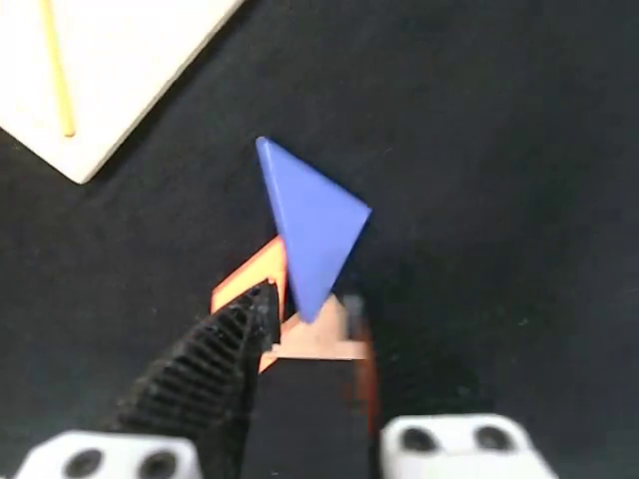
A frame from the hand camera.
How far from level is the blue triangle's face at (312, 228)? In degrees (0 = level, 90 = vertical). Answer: 15 degrees
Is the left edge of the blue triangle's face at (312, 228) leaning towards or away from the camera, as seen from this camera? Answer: towards the camera
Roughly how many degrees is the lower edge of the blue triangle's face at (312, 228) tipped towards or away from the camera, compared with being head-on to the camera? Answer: away from the camera by 7 degrees
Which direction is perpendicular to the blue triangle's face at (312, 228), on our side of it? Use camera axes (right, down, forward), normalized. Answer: [0.38, 0.13, -0.92]
